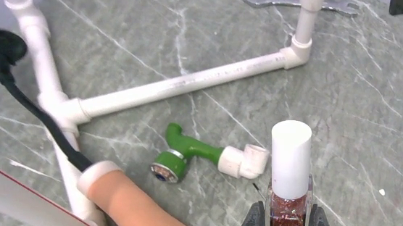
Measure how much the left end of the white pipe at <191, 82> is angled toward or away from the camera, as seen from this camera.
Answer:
6° toward the camera
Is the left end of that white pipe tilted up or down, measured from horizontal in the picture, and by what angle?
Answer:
14° down
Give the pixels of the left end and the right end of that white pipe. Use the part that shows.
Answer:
<82, 110> and <285, 58>
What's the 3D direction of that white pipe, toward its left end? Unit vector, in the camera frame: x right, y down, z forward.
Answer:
[-0.95, 0.31, -0.09]
